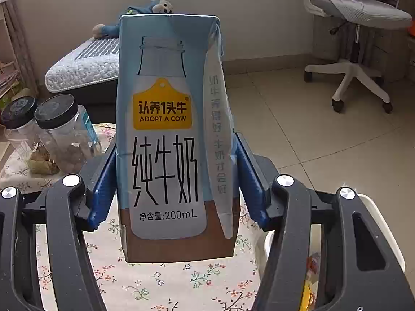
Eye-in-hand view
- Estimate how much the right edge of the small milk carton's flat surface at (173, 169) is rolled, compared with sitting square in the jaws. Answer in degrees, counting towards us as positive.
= -5
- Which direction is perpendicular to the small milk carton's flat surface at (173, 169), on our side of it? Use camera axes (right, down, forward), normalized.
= (0.22, 0.00, -0.98)
